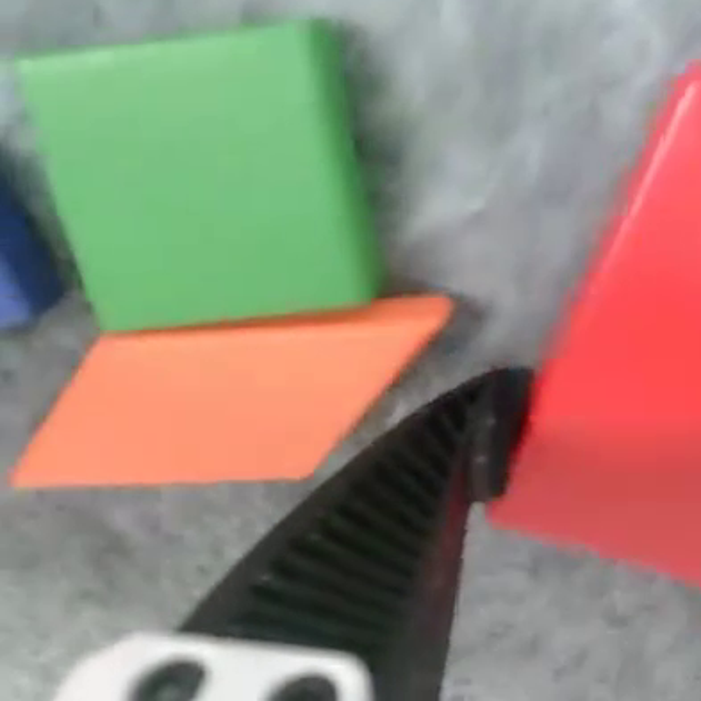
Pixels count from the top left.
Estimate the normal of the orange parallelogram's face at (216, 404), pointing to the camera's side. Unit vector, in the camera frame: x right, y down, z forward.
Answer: [-0.25, 0.56, -0.79]
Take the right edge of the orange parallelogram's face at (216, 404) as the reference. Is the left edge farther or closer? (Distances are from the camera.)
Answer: Farther.
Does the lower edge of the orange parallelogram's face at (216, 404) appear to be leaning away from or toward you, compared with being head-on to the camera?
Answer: Away.
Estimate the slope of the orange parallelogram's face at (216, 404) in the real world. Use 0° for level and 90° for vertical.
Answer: 1°.
